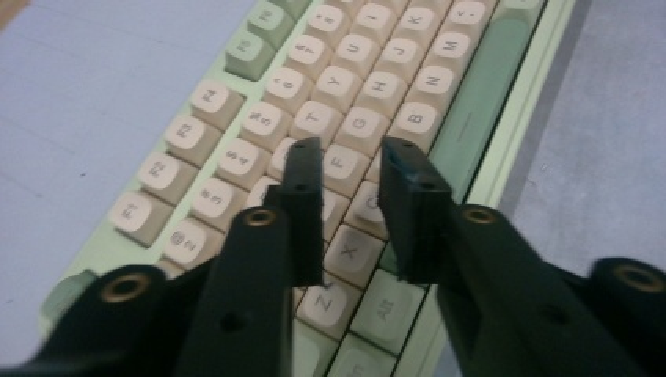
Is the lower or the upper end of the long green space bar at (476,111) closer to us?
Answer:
lower
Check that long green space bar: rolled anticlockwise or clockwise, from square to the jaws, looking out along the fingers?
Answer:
clockwise
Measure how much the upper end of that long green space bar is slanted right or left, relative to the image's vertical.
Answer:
23 deg right
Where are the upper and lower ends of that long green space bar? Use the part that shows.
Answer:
(517,11) and (441,194)
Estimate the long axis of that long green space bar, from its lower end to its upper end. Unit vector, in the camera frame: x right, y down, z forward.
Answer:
[0.45, -0.85, 0.26]
